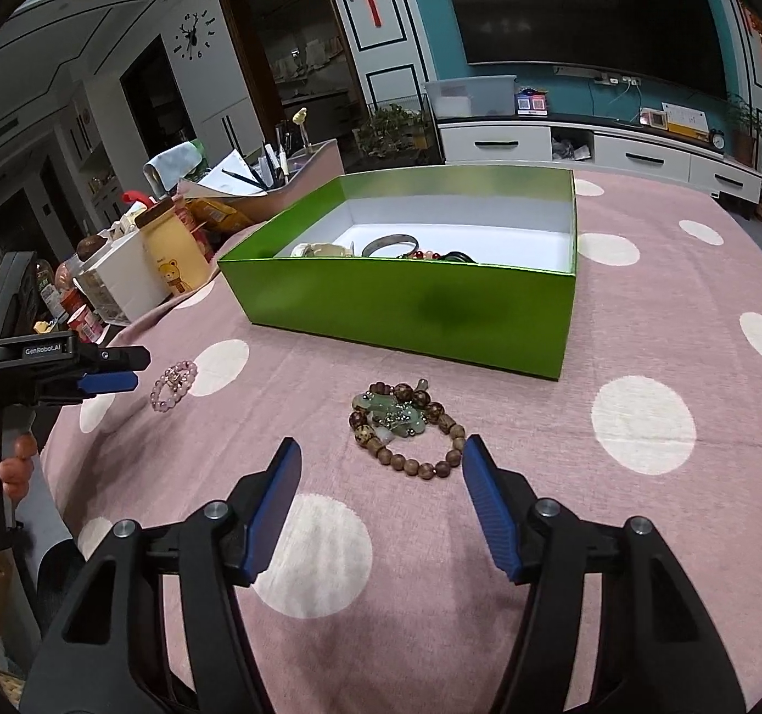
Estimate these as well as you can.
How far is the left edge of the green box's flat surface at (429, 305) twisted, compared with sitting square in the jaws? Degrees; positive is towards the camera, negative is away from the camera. -26
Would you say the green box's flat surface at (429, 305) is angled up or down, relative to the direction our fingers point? Down.
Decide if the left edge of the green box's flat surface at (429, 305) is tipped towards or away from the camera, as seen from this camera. Away from the camera.
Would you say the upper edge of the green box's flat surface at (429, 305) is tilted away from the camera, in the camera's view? No.
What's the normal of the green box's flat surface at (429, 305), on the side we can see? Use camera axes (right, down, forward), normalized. [-0.45, 0.70, -0.55]
